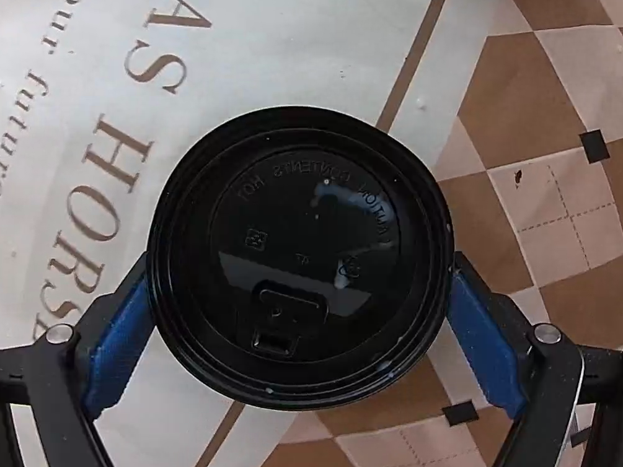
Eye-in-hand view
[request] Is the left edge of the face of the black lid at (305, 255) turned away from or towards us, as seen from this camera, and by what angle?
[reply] 1 degree away from us
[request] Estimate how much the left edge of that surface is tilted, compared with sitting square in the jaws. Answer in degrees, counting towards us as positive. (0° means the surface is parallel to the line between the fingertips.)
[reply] -2
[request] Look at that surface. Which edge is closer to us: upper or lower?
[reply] the upper edge
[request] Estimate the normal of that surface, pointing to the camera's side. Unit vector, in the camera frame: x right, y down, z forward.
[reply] [0.00, 0.09, -1.00]
